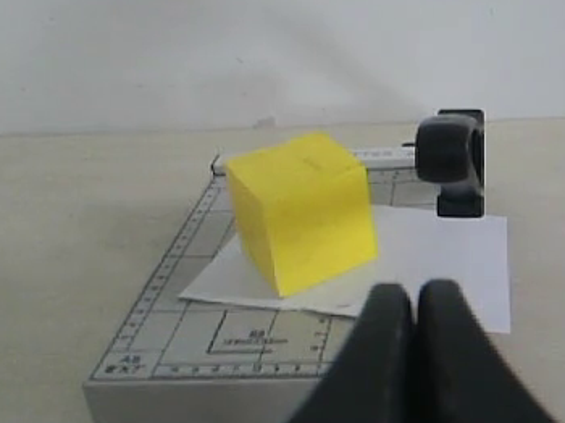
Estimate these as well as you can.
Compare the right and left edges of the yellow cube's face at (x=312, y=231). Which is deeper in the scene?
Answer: Right
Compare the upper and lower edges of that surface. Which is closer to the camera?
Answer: Upper
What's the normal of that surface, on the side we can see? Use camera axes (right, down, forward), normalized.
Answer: [0.37, 0.41, -0.83]
